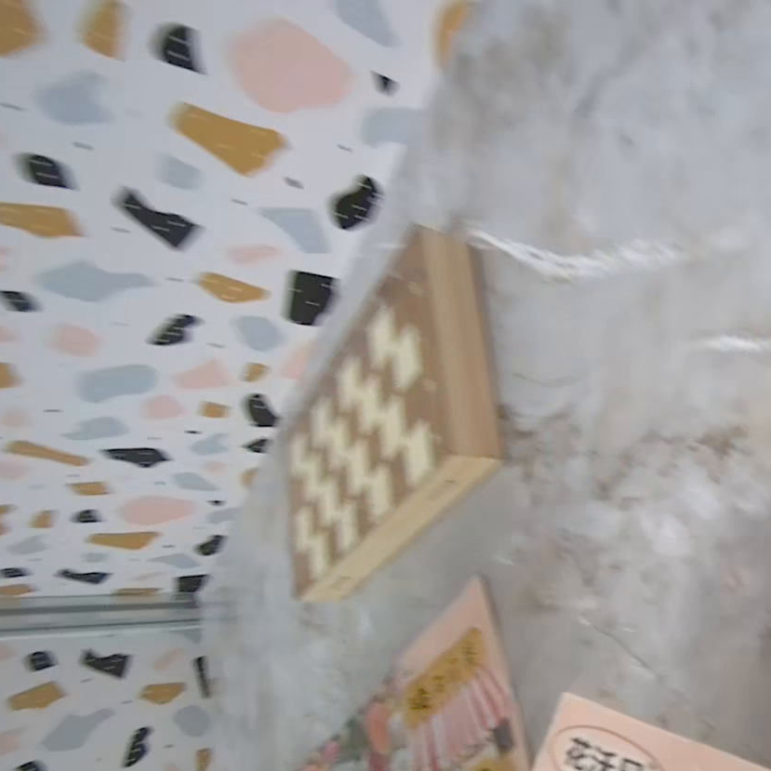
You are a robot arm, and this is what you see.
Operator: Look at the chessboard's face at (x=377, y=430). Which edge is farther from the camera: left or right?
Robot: left
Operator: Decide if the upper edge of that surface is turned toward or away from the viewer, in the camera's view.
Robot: away
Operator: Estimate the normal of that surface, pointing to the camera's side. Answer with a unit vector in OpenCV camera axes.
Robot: (-0.93, -0.14, -0.34)
